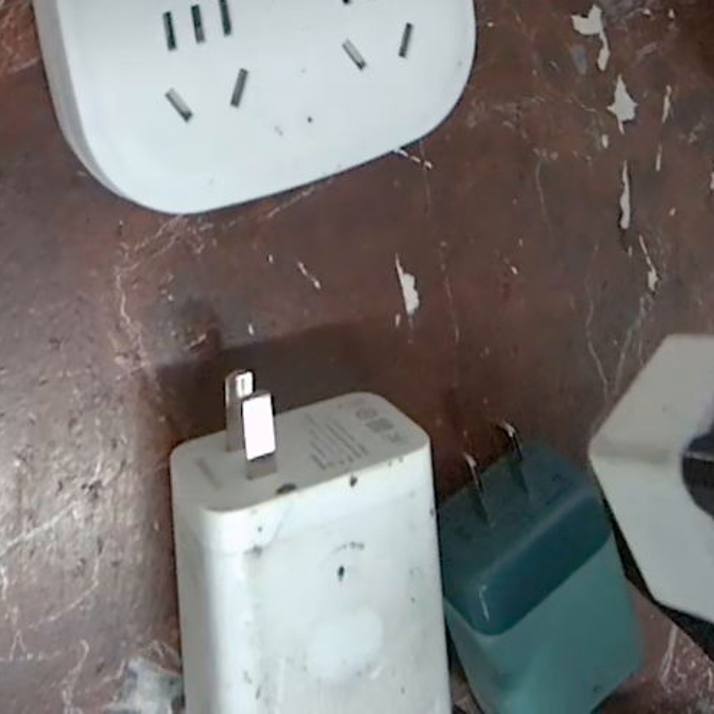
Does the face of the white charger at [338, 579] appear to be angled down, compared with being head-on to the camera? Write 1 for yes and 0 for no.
1

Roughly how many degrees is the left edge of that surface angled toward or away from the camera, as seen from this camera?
toward by 30 degrees

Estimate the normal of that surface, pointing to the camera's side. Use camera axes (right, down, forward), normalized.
[0.47, 0.30, -0.83]

